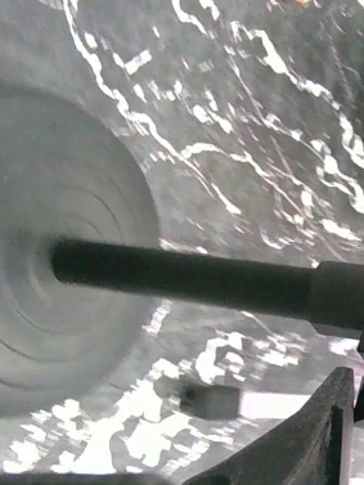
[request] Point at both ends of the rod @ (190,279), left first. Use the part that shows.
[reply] (51,257) and (311,297)
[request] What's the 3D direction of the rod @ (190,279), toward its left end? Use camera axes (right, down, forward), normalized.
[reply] x=-0.80, y=-0.10, z=0.59
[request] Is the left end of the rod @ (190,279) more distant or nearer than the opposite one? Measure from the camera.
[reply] More distant.
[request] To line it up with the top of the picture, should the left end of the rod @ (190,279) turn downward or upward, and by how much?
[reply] Turn it 9 deg downward.
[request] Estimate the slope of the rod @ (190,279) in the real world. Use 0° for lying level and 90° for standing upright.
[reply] 88 deg.
